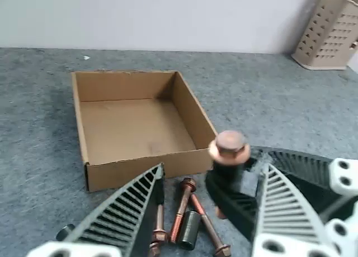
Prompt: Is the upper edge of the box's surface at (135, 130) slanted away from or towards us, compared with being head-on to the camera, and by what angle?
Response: away by 45 degrees

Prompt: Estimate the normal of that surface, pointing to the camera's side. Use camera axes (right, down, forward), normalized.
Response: (0.20, -0.70, -0.68)

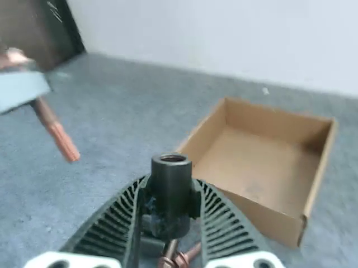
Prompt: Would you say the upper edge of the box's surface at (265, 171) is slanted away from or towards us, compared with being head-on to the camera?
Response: away

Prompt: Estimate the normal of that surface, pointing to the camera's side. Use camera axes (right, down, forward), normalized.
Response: (-0.14, -0.76, -0.64)

